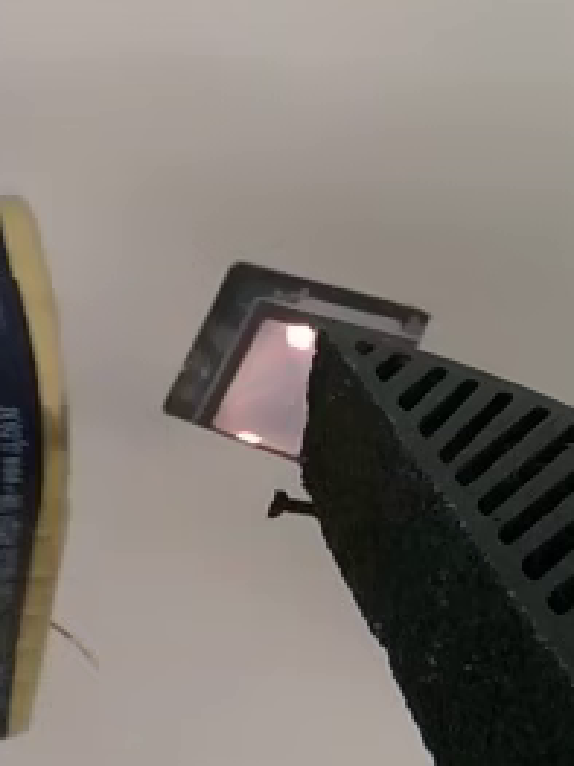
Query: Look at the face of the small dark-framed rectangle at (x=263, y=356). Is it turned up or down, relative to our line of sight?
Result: Up
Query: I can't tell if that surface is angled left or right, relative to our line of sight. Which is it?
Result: Left
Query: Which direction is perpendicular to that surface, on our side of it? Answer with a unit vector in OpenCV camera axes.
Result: [-0.28, -0.39, -0.88]
